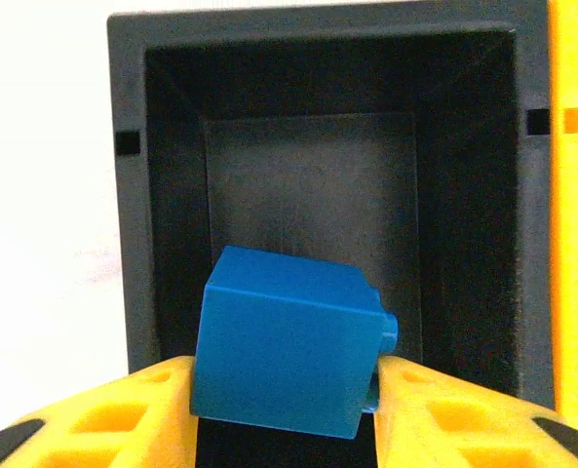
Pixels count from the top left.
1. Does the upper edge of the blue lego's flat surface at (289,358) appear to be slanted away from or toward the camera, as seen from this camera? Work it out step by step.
Normal (right, down, forward): (0.03, 0.20, -0.98)
Result: toward
